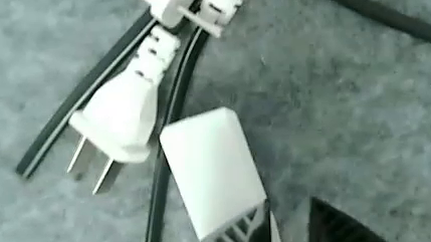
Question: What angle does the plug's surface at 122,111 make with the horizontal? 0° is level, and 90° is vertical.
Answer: 3°.

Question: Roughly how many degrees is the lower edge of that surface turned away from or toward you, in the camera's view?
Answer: 0°.

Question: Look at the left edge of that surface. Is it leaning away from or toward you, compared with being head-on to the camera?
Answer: Away from me.

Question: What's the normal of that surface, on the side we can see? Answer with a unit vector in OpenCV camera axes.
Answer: x=-0.20, y=0.01, z=-0.98

